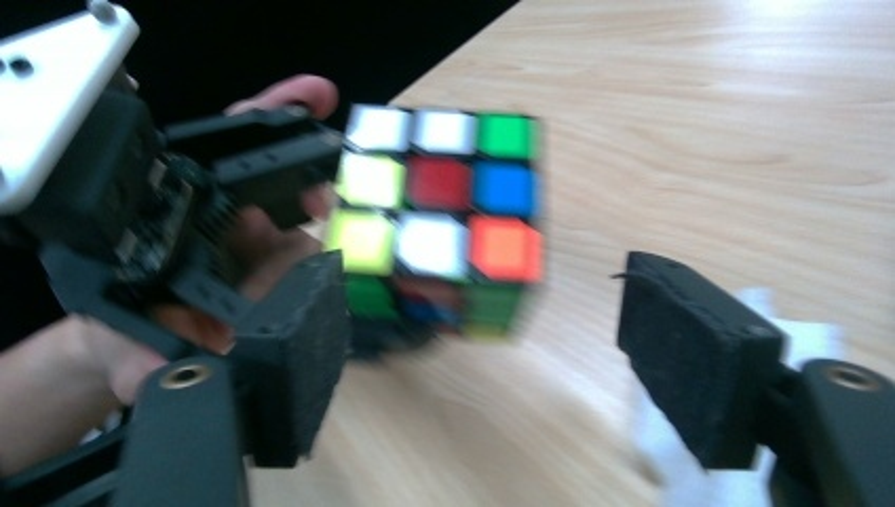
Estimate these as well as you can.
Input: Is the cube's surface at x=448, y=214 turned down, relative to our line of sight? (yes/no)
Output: No.
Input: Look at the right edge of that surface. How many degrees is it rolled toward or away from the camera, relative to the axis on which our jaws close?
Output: Toward by 7°.
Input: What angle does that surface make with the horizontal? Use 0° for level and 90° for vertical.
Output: 24°.
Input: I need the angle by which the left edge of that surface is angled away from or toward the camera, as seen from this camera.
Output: Away by 8°.
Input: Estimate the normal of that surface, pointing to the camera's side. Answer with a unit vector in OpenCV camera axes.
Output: x=-0.12, y=-0.43, z=-0.89
